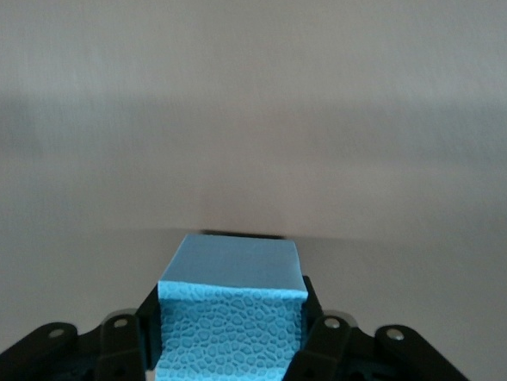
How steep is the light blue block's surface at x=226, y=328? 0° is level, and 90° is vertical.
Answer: 12 degrees.
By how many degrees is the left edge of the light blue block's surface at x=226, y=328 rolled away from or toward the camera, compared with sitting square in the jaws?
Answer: 2 degrees toward the camera.
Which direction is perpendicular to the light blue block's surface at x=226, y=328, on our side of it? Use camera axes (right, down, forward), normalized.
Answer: (0.03, 0.05, -1.00)
